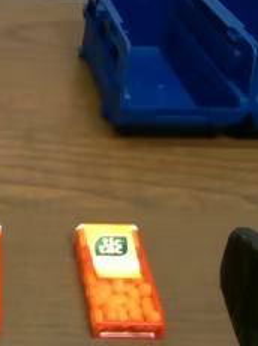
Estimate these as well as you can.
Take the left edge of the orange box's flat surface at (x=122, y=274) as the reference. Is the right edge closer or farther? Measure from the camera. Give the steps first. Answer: Normal (right, down, forward): [0.21, -0.68, -0.70]
Result: farther
